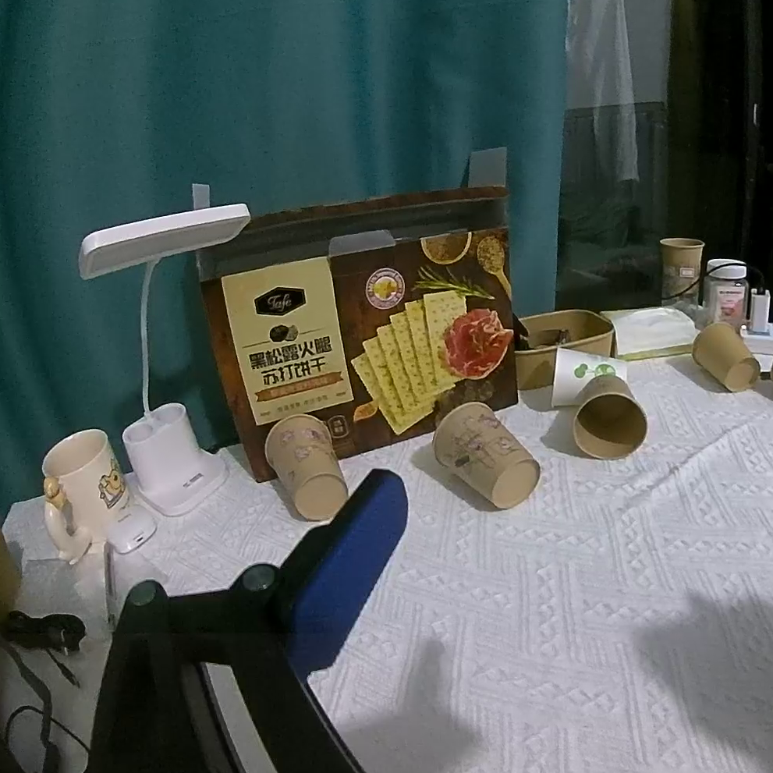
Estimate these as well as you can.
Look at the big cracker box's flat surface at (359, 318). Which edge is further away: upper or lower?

The lower edge

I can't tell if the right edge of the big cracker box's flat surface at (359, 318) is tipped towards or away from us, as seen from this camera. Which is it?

Away from us

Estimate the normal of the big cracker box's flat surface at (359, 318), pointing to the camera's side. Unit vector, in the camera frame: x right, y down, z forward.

(0.26, 0.36, -0.90)

